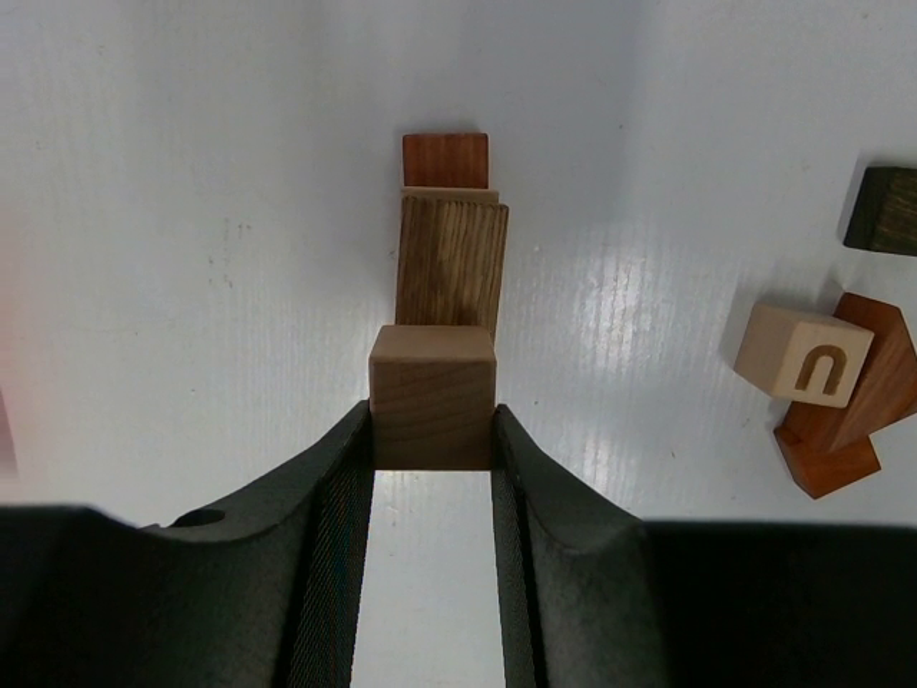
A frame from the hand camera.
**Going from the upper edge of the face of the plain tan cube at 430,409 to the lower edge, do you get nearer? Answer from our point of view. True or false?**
false

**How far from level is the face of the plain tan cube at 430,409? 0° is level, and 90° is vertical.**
1 deg

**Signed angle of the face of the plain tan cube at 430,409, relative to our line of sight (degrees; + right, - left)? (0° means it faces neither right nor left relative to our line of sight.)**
-3

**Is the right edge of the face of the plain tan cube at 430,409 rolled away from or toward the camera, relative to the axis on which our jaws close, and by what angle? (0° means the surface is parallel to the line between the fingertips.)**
0 deg

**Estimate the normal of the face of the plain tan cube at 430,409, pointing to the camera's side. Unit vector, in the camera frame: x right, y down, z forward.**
(0.00, 0.30, -0.95)

